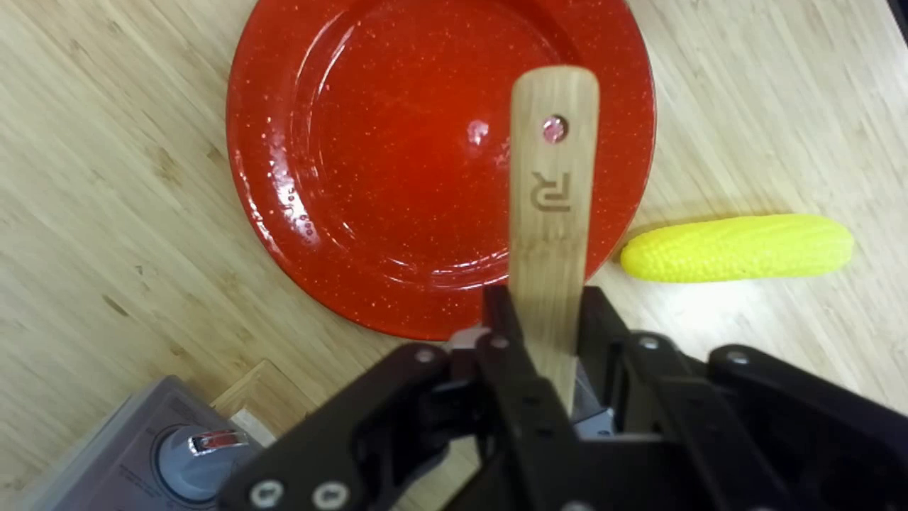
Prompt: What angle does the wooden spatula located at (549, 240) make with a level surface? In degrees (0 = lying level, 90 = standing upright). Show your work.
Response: Ends: lower (549, 409); upper (550, 66)
Axis, upper to lower (right, down, forward): (0.06, 0.95, 0.30)
Up: (0.13, 0.27, -0.96)
Result: 1 degree.

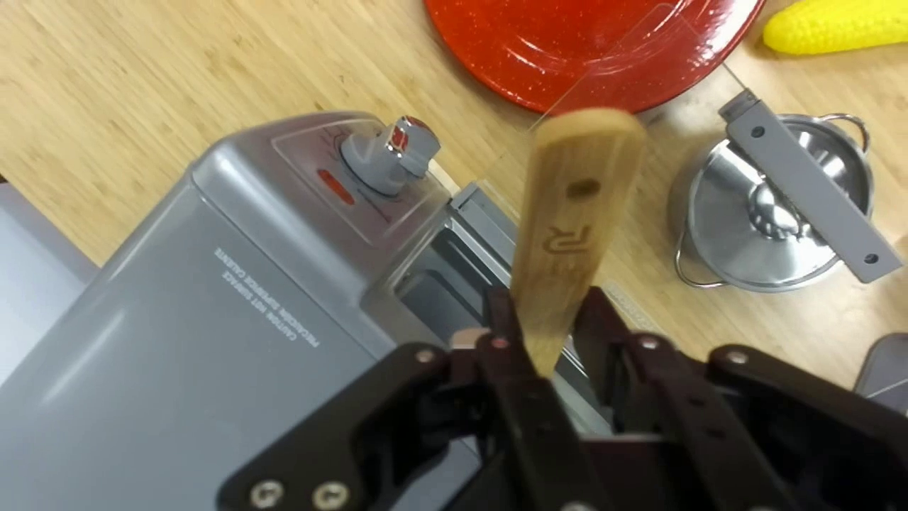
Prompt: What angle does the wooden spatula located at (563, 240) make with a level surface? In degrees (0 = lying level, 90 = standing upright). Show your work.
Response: Ends: lower (526, 369); upper (603, 106)
Axis, upper to lower (right, down, forward): (-0.05, 0.69, 0.72)
Up: (-0.06, 0.18, -0.98)
Result: 35 degrees.

